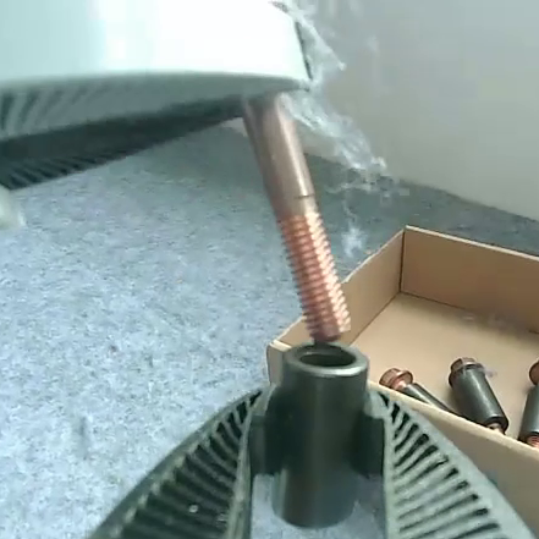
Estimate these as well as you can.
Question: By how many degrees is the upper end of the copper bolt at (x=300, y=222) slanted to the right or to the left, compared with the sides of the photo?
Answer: 17 degrees left.

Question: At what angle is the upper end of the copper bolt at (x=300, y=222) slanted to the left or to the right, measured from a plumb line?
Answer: 14 degrees left.

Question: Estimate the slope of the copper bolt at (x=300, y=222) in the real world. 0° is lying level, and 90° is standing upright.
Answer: 61 degrees.

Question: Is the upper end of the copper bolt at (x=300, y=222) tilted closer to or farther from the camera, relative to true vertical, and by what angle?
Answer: 27 degrees farther.

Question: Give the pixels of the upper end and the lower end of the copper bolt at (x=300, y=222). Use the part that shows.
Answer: (x=261, y=96) and (x=335, y=339)

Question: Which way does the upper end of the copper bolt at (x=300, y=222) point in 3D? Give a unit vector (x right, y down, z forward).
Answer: [-0.29, -0.95, -0.05]

